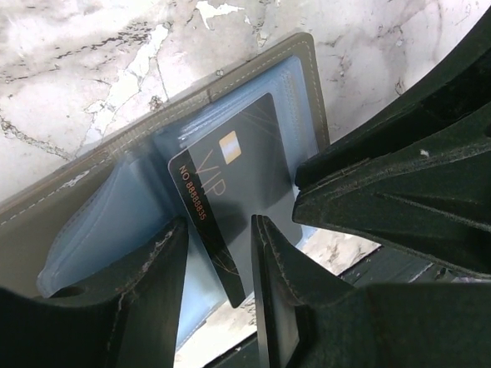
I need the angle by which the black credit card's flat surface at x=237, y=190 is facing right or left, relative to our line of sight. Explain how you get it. Normal (right, down, forward): (0.62, 0.30, -0.72)
Result: 40 degrees right
